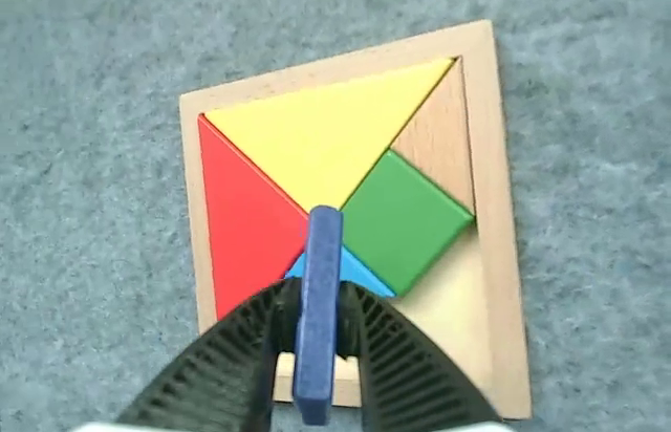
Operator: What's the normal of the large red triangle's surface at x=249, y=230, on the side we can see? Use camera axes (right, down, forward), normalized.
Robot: x=-0.44, y=0.05, z=-0.89
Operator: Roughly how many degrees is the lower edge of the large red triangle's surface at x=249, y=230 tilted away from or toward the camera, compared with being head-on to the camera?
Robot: away from the camera by 6 degrees
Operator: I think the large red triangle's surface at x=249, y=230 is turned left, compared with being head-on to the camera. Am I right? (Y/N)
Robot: Y
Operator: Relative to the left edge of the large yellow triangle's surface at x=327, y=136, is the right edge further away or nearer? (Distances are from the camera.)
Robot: nearer
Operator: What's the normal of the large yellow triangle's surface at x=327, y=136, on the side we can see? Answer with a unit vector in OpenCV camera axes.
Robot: x=-0.43, y=0.02, z=-0.90
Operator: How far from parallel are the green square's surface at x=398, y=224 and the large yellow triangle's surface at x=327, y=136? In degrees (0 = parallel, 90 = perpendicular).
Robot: 1 degree
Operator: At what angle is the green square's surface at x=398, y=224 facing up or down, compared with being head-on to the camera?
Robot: down by 4 degrees
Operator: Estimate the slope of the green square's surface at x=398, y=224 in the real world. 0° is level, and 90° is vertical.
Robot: 0 degrees
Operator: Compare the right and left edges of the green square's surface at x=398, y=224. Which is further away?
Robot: the left edge
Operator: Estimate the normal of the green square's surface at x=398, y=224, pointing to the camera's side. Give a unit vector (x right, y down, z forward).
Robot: x=-0.44, y=0.05, z=-0.90
